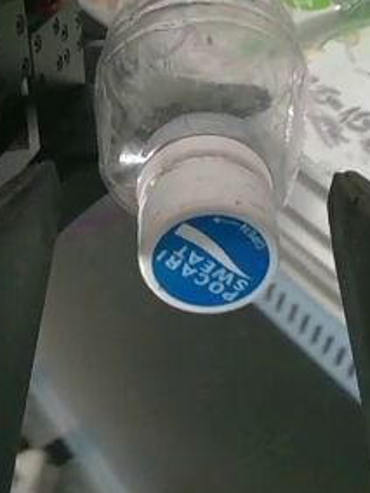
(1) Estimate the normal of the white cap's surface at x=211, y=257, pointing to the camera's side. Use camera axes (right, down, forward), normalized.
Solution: [0.01, 0.62, -0.78]
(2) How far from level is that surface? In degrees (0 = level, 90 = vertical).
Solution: 50 deg
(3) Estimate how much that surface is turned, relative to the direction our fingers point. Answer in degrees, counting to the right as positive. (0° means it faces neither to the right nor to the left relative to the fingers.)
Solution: 2
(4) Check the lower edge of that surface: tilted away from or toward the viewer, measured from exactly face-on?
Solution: away
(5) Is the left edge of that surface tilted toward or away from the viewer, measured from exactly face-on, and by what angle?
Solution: 3 deg toward
